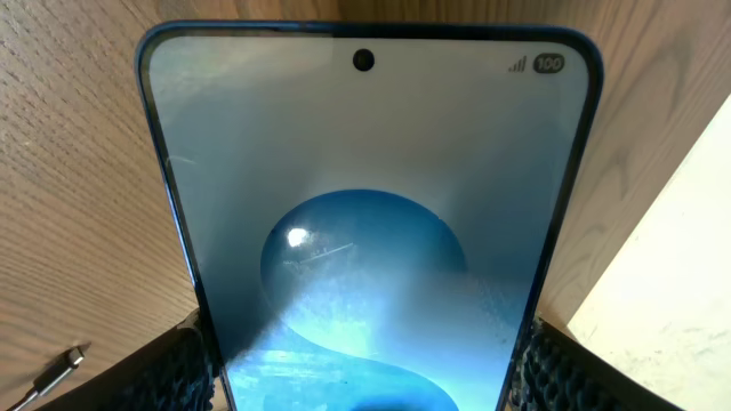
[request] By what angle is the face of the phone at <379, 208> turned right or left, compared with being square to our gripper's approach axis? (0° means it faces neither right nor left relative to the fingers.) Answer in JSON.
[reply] {"direction": "left", "degrees": 2}
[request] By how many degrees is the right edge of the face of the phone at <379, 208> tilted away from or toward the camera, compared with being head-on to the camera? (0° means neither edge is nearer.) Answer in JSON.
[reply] {"direction": "toward", "degrees": 1}
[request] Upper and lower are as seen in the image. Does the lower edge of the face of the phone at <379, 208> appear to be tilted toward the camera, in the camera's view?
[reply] no
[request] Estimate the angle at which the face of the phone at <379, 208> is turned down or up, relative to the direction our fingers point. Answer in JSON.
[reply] {"direction": "down", "degrees": 1}
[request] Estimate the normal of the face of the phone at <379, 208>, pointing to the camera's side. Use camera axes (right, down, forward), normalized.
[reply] [-0.05, 0.45, -0.89]
